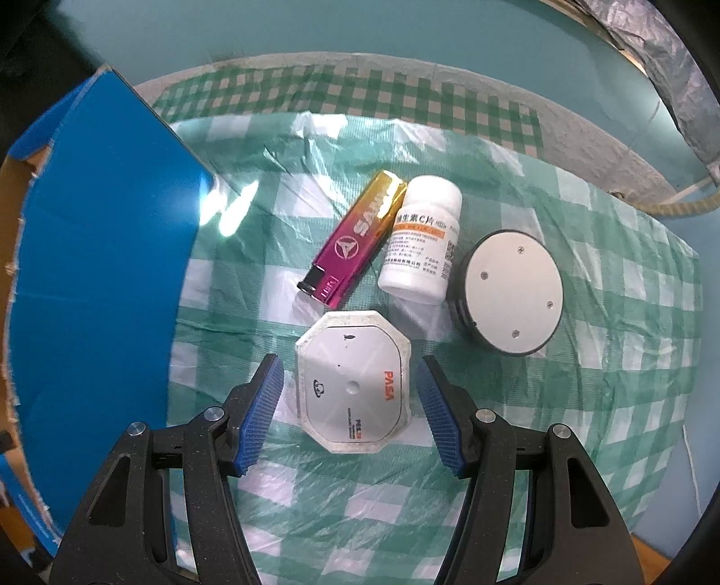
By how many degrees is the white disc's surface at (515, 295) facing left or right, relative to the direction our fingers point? 4° left
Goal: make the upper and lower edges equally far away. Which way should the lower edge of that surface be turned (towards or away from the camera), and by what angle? turn it 7° away from the camera
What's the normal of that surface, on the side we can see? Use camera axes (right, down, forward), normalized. x=-0.02, y=-0.12, z=-0.99
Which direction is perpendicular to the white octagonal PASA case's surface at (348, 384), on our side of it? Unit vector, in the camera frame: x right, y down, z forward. x=-0.02, y=-0.12, z=-0.99
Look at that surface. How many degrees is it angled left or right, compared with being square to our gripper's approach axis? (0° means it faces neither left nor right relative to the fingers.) 4° left
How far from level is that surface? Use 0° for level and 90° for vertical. 0°
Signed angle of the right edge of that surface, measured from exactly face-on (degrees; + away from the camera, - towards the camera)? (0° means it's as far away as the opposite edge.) -3
